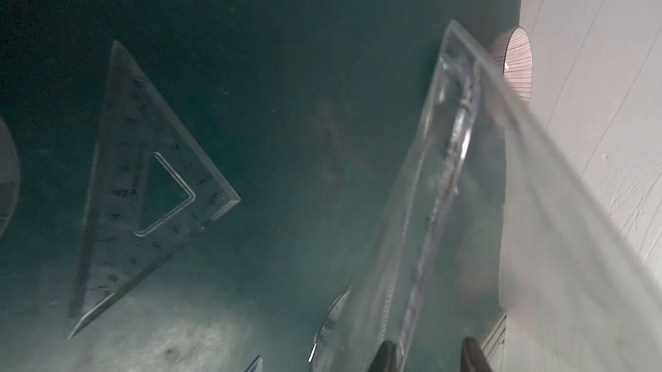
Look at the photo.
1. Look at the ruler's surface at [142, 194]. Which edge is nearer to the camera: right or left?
the left edge
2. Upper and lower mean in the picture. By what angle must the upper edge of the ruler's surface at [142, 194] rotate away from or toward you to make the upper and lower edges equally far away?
turn it 8 degrees away from me
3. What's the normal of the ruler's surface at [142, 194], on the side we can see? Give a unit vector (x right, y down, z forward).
(0.63, 0.12, -0.77)
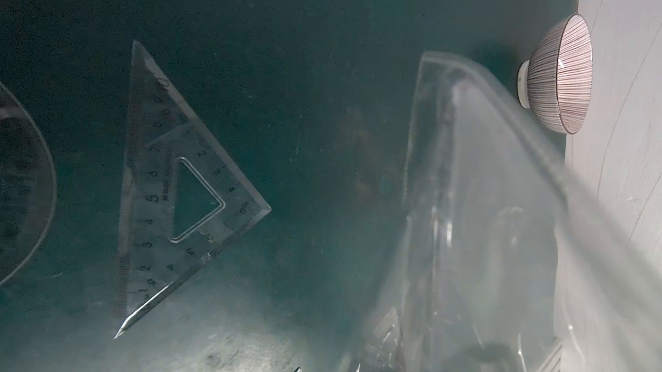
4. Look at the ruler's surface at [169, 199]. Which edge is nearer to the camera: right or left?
the left edge
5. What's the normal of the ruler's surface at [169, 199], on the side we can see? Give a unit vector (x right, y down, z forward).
(0.50, 0.04, -0.86)
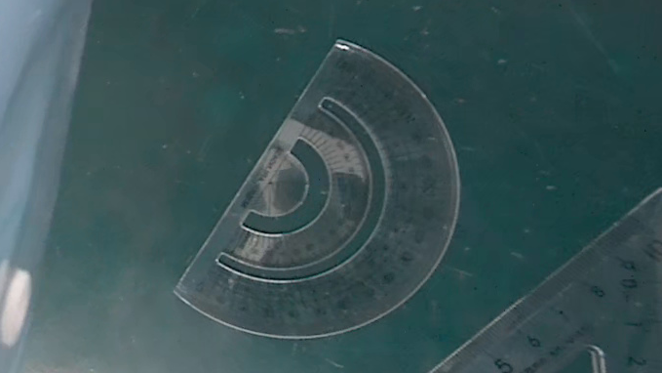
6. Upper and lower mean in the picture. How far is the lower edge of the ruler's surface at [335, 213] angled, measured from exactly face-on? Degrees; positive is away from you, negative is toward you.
0
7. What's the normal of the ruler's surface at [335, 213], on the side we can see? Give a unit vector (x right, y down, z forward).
(0.04, -0.03, -1.00)
